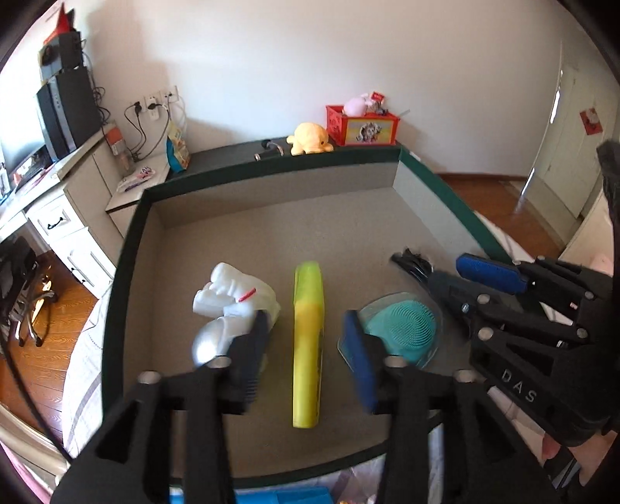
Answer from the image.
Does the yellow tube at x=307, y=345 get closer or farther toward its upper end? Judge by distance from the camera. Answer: Farther
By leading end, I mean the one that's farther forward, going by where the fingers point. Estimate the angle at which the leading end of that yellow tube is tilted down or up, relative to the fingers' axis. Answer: Up by 40°
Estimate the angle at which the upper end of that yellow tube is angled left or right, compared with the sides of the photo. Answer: Right by 2°
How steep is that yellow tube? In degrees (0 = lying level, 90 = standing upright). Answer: 5°
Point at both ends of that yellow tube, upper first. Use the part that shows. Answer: x=309, y=261 and x=305, y=428
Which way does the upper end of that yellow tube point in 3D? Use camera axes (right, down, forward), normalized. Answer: x=0.02, y=-0.81, z=0.59
